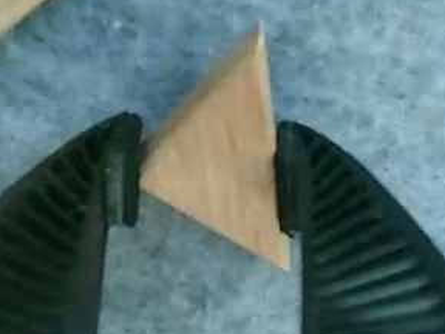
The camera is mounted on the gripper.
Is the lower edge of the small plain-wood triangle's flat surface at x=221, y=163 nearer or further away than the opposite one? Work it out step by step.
Normal (right, down, forward): (-0.02, 0.45, -0.90)
Result: further away
